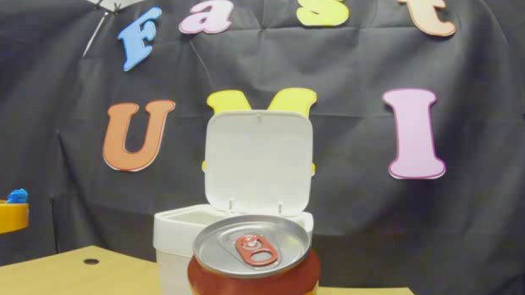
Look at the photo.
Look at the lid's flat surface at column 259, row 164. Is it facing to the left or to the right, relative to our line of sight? to the left
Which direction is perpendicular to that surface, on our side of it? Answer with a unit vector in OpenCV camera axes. (-0.20, 0.01, -0.98)
